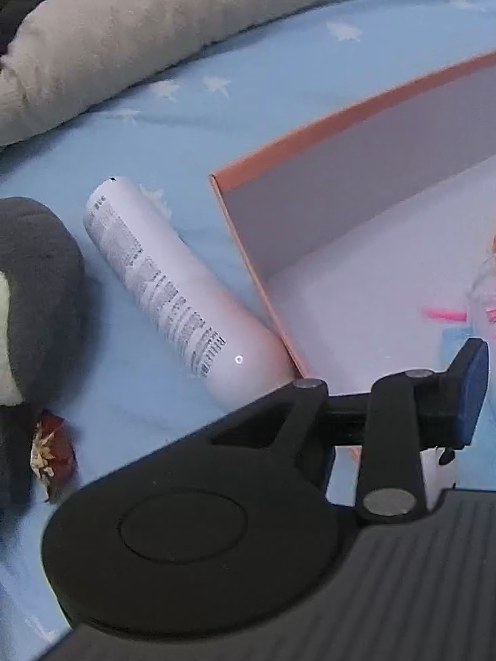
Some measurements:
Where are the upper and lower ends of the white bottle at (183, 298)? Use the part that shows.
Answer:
(100, 183) and (279, 403)
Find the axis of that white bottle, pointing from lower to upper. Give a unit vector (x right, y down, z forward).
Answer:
x=-0.65, y=-0.64, z=0.42
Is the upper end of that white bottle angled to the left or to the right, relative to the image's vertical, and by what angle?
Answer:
39 deg to the left.
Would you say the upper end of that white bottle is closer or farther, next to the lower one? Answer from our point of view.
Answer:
Farther.
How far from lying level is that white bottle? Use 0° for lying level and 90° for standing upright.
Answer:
0 deg.
